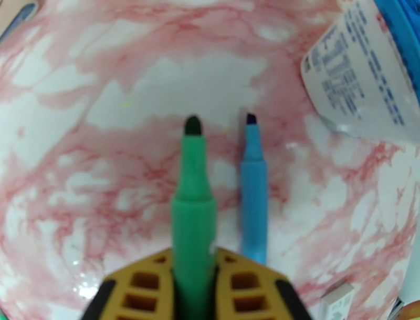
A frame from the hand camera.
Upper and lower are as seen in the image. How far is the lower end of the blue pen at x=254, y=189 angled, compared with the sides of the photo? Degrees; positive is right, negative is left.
2
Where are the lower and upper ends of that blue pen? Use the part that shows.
x=254, y=264 and x=249, y=113
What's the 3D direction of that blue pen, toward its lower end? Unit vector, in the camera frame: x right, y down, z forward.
[0.06, 1.00, -0.01]
